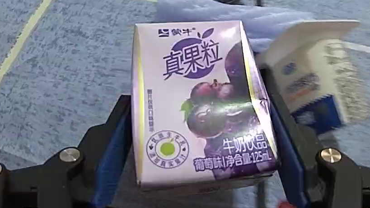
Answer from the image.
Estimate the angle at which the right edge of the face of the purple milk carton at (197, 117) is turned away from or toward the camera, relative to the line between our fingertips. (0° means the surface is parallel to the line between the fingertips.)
5 degrees away.
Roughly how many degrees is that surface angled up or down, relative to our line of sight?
21 degrees up.
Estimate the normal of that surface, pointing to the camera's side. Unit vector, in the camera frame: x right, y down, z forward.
[0.05, -0.41, -0.91]
